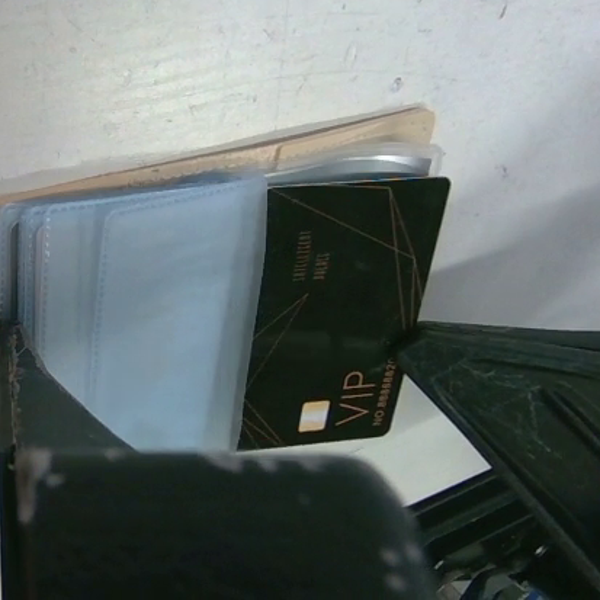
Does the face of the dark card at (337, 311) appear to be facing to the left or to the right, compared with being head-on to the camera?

To the right

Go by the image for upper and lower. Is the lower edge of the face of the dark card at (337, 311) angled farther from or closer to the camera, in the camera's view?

Farther from the camera

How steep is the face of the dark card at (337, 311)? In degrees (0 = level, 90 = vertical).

11 degrees

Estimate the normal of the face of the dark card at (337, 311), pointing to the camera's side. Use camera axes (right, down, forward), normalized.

[0.52, 0.46, -0.72]

